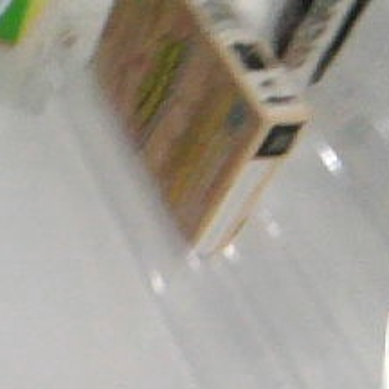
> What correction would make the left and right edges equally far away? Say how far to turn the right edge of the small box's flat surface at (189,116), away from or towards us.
turn it 58° away from us
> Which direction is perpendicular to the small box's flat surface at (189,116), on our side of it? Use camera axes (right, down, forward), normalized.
x=-0.84, y=0.02, z=-0.54
